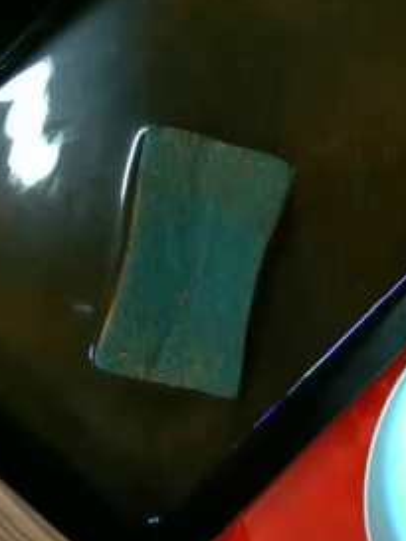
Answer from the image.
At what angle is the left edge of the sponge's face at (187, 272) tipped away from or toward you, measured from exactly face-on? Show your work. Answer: Normal (right, down, forward): (-0.01, 0.02, -1.00)
Result: 2° away.
